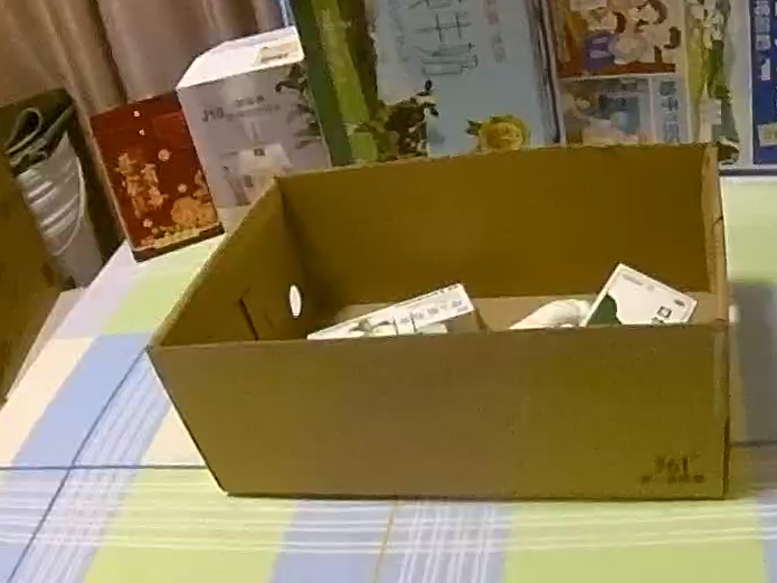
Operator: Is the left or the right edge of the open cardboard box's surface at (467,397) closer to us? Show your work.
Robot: Normal (right, down, forward): (-0.26, 0.59, -0.76)
Result: right
